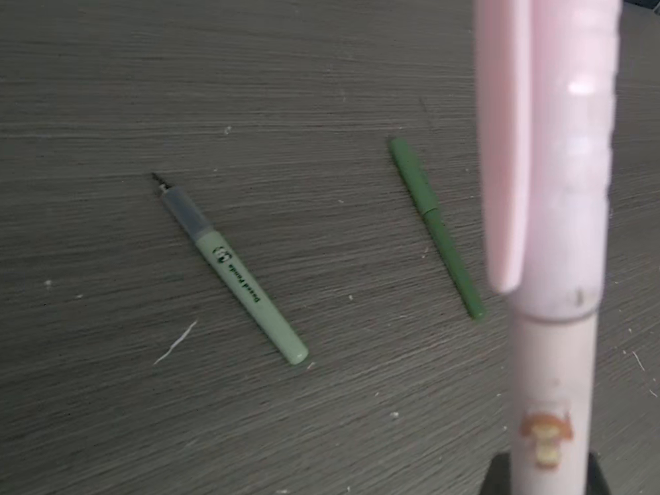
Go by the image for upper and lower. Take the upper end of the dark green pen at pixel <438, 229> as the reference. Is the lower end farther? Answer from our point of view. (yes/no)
No
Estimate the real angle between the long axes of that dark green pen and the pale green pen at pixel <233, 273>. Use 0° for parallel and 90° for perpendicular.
15°
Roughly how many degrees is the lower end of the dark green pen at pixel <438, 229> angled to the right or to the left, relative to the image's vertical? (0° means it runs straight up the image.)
Right by 25°
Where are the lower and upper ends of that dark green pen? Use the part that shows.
<479, 318> and <395, 137>
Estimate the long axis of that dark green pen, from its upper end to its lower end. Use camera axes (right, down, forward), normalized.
(0.36, 0.88, -0.32)
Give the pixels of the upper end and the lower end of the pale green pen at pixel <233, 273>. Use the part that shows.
<155, 173> and <302, 361>
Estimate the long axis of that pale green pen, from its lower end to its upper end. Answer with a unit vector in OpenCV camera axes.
(-0.59, -0.76, 0.27)
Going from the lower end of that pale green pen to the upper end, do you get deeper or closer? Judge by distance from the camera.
Deeper
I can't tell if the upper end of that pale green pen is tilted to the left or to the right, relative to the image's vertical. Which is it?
Left
